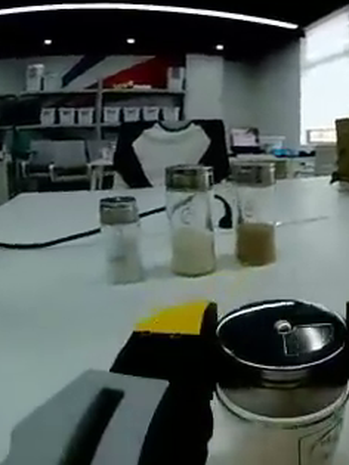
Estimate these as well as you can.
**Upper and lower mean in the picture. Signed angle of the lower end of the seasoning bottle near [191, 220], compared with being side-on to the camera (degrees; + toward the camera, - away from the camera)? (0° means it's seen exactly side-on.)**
-15

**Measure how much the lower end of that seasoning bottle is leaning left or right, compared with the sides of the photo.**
right by 5°

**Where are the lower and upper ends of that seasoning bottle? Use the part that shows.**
[196, 274] and [187, 165]

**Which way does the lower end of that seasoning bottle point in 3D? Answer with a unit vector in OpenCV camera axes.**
x=0.08, y=0.96, z=0.28

